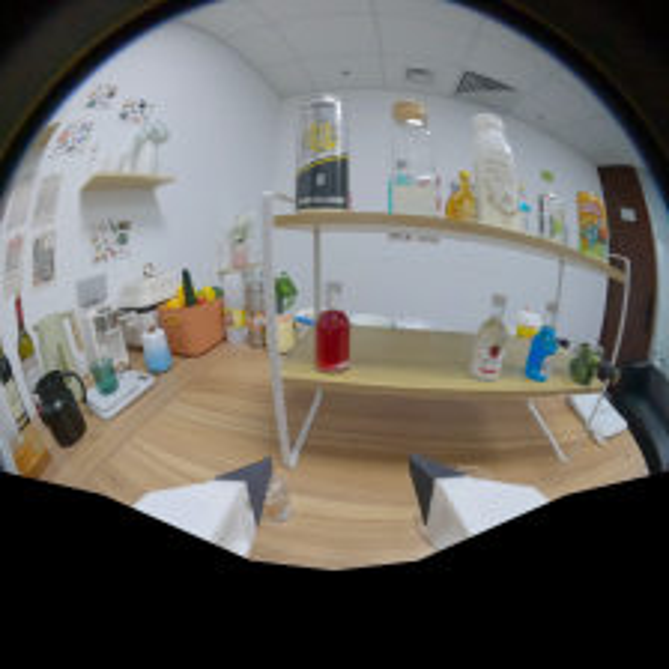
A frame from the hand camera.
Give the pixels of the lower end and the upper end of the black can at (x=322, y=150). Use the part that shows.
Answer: (x=322, y=207) and (x=323, y=96)
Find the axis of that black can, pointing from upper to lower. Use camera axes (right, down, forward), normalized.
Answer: x=0.01, y=0.93, z=0.36
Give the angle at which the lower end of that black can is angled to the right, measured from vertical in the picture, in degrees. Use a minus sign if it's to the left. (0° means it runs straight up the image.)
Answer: 0
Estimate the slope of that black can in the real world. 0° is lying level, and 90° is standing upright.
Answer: 89°.
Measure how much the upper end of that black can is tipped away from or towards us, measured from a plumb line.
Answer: Towards by 1°.
